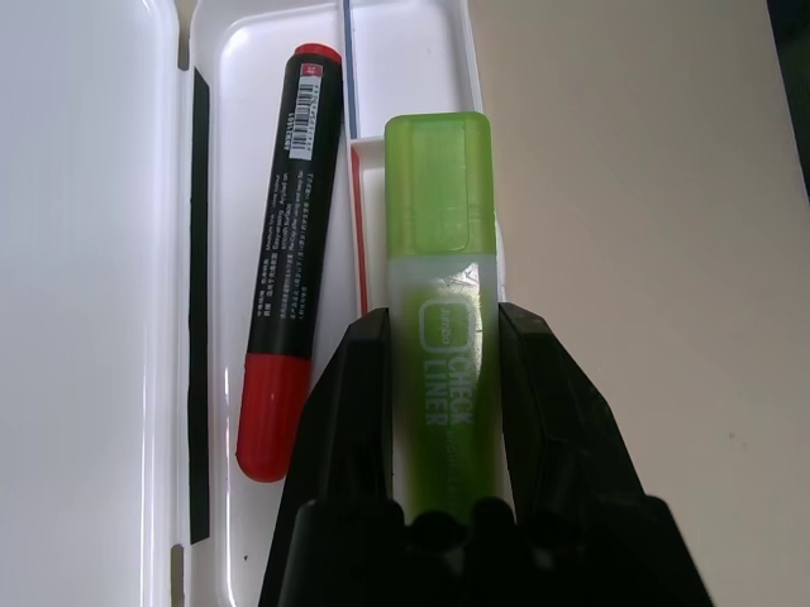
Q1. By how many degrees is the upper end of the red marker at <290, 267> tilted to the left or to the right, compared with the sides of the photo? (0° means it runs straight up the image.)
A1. 7 degrees right

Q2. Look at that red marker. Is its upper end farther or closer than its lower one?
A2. farther

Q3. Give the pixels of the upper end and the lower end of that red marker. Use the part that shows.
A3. <319, 44> and <263, 481>

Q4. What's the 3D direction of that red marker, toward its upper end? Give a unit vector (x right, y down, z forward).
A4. (0.08, -0.98, 0.19)

